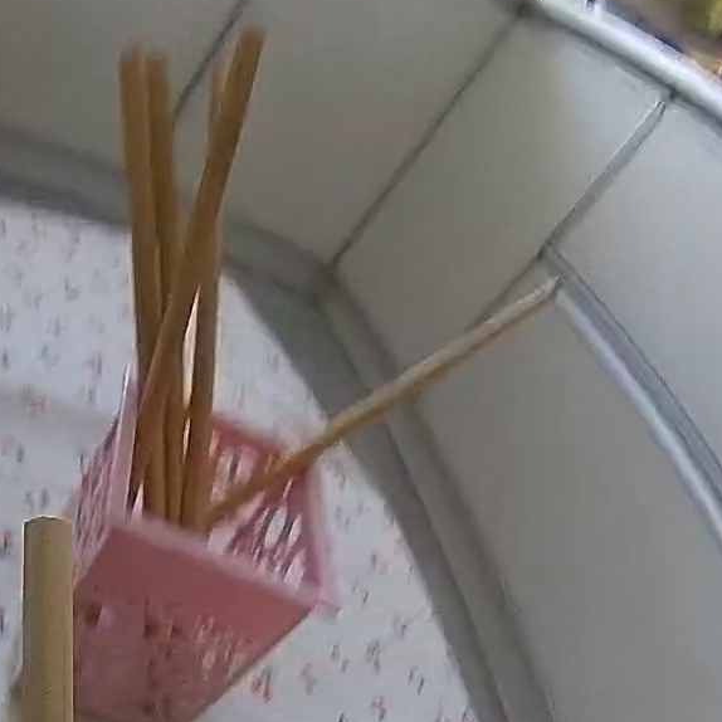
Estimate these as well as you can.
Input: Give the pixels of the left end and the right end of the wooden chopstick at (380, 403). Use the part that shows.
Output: (200, 524) and (557, 285)
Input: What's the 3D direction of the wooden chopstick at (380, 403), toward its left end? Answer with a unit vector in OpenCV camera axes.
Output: (-0.81, 0.55, -0.19)
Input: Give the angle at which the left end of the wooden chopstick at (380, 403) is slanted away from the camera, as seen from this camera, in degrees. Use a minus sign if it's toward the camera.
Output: -11
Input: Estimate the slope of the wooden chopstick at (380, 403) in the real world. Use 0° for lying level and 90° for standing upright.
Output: 55°
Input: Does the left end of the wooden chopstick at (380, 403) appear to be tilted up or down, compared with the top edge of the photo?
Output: down
